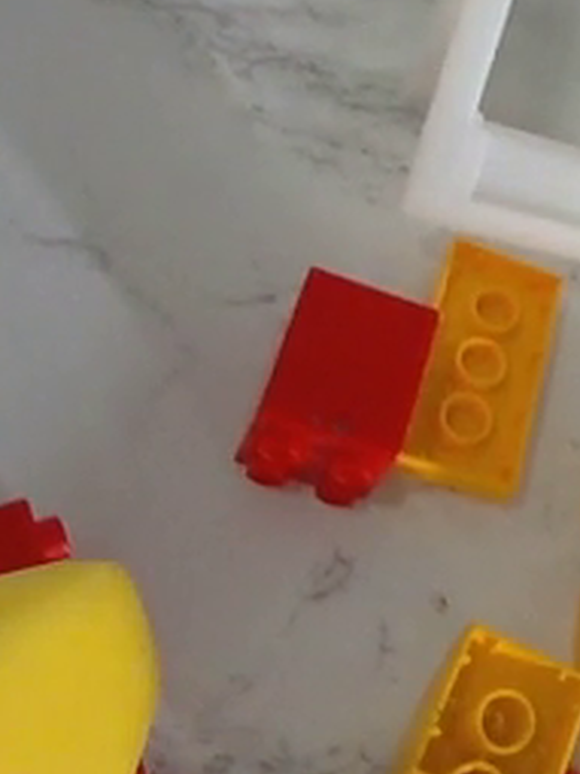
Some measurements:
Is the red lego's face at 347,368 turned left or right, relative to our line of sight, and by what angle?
13° right
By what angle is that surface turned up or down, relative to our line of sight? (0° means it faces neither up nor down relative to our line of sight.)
23° up
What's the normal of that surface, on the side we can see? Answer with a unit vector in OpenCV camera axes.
(0.17, -0.37, -0.91)
